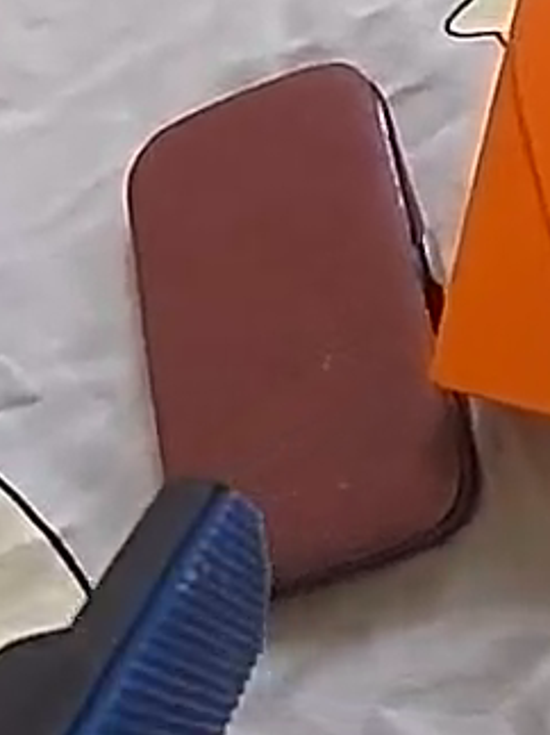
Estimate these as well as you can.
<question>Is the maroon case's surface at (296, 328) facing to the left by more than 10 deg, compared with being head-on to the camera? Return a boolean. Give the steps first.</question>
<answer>Normal (right, down, forward): [-0.49, -0.30, -0.82]
Result: true</answer>
